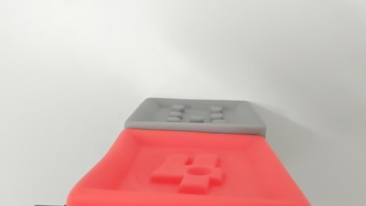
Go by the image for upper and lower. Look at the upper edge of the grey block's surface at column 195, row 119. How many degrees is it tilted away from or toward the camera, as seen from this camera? away by 76°
